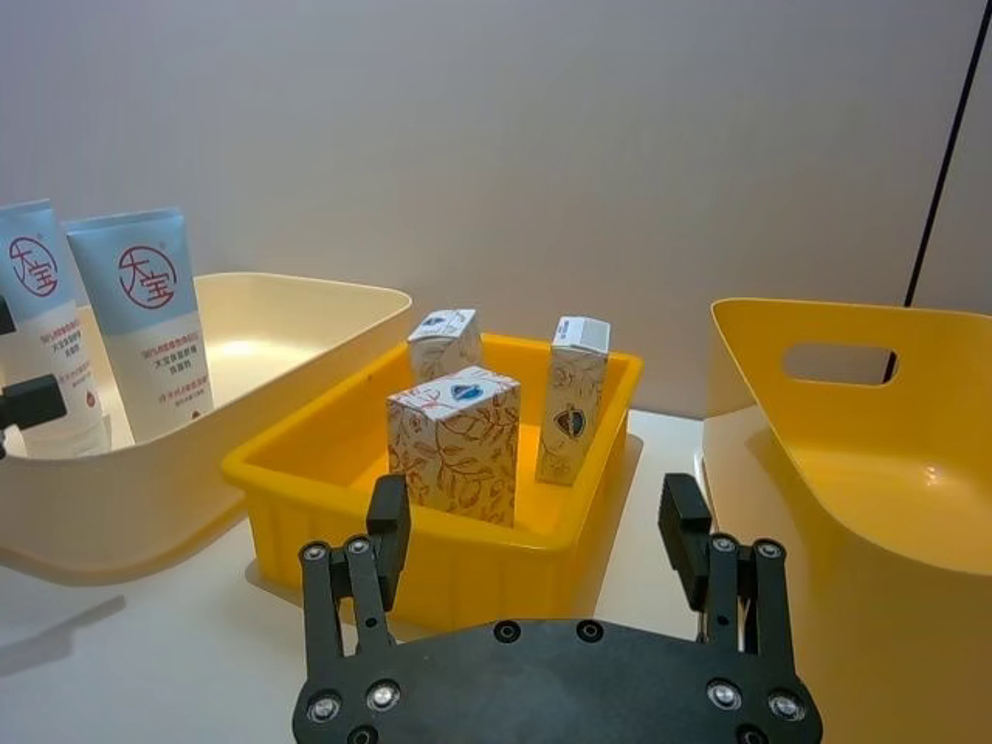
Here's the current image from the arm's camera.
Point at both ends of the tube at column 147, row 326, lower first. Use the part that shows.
column 175, row 434 and column 118, row 212

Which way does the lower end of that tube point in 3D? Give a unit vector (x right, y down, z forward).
[-0.05, 0.87, 0.50]

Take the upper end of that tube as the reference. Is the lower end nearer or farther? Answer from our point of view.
Farther

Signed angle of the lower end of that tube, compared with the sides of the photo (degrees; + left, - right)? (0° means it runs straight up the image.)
-15

